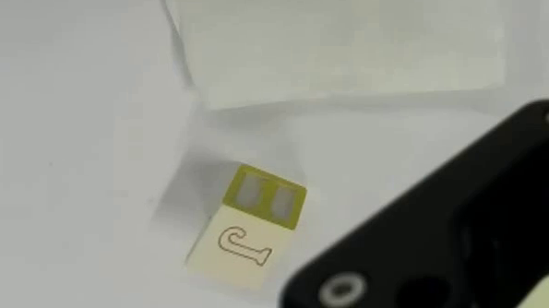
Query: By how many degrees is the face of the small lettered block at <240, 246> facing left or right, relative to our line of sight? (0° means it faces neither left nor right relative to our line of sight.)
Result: Left by 12 degrees.
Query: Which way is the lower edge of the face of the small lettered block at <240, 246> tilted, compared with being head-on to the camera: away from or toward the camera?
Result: Away.
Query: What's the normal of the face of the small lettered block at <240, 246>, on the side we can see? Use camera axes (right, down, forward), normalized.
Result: (-0.16, 0.51, -0.85)
